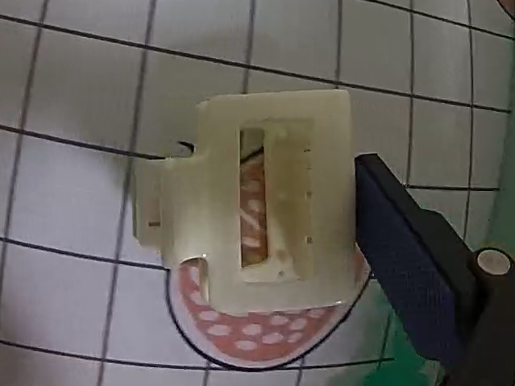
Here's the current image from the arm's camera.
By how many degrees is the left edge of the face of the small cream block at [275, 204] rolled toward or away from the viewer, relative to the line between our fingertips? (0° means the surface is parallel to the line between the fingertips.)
3 deg away.
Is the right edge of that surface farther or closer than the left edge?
Farther.
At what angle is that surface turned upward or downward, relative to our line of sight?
5 deg down.
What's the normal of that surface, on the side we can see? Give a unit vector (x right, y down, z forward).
x=0.19, y=0.06, z=-0.98
